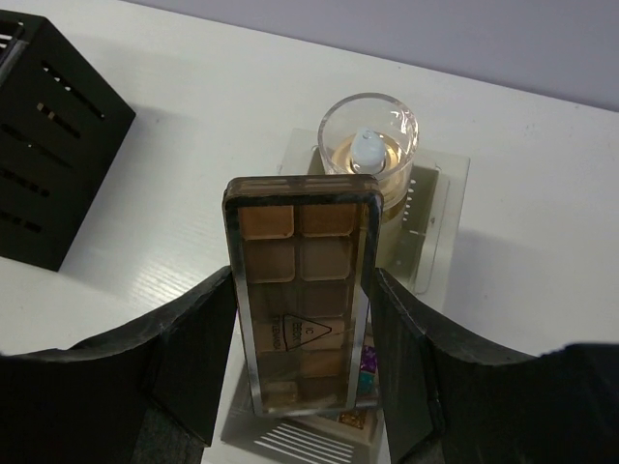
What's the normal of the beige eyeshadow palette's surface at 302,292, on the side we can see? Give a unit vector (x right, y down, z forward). (0.00, 0.58, -0.82)
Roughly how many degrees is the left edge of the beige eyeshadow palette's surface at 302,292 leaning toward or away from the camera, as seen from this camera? 1° away from the camera.
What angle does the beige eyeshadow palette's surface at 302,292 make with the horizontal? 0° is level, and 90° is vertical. 55°.
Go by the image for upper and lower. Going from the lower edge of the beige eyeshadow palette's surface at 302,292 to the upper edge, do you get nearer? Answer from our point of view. Yes.
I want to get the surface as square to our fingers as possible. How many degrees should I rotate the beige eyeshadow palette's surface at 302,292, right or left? Turn it 2° left.
